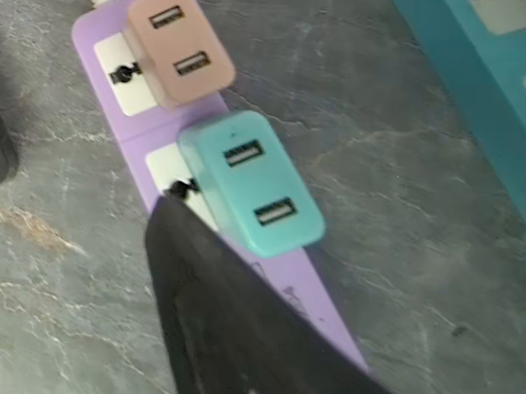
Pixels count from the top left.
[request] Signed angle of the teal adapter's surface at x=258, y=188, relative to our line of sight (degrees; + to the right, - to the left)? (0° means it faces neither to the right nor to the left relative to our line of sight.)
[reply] 17
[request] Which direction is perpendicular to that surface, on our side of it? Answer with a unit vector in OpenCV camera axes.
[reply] [0.30, 0.05, -0.95]
